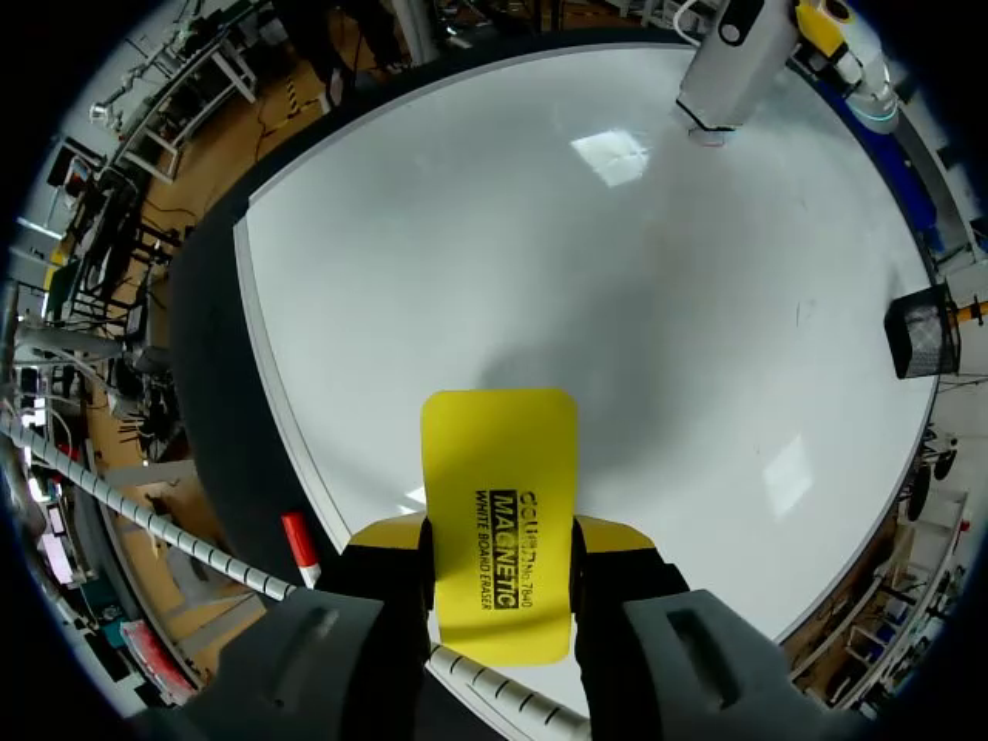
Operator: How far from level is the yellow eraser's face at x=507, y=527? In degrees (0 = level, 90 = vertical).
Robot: 5°.
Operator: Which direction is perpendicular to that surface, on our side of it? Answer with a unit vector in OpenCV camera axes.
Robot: x=-0.02, y=-0.14, z=-0.99
